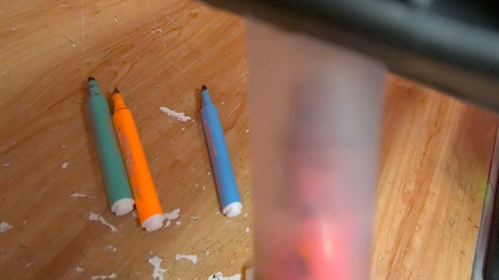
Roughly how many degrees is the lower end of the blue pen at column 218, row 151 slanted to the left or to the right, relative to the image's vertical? to the right by 14 degrees
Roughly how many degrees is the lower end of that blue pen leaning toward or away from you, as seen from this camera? toward me by 31 degrees
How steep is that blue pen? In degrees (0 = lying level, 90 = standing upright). 0 degrees
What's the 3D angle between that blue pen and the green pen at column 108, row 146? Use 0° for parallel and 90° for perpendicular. 7 degrees
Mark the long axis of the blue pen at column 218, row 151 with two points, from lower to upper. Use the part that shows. column 234, row 216 and column 202, row 86
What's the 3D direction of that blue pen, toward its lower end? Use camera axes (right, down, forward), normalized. (0.27, 0.82, -0.50)
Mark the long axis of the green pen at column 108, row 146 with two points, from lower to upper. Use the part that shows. column 123, row 214 and column 92, row 77
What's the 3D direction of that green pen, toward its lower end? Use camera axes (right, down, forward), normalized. (0.38, 0.80, -0.45)
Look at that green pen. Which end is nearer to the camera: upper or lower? the lower end
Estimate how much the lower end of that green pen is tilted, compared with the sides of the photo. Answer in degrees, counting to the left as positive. -13
